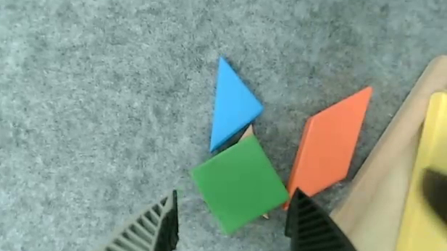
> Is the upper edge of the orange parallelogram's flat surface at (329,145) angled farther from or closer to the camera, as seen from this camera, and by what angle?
0°
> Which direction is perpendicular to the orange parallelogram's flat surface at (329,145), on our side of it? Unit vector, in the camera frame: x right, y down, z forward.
x=0.05, y=-0.06, z=-1.00
